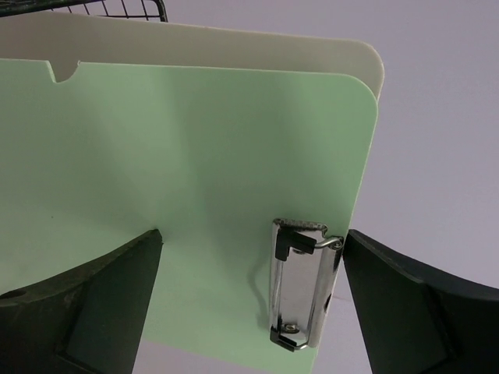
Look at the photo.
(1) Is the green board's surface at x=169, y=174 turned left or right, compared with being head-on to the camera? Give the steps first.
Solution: Normal (right, down, forward): [-0.20, 0.45, -0.87]
Result: left
